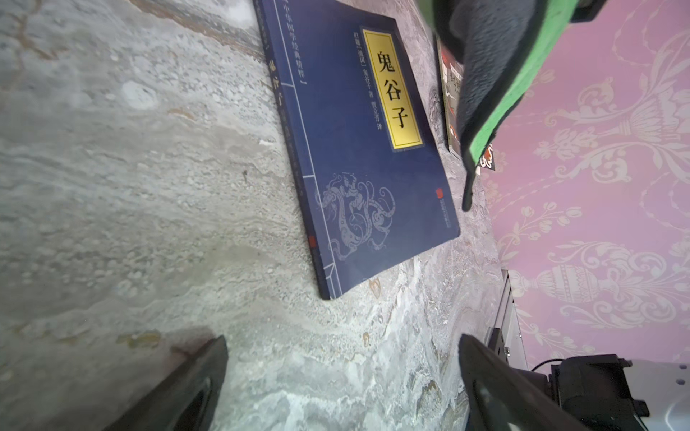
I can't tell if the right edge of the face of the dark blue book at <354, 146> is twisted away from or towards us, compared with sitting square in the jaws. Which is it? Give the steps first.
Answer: Normal (right, down, forward): (0.64, -0.14, -0.76)
Line between the fingertips: (1.00, 0.00, 0.01)
Result: away
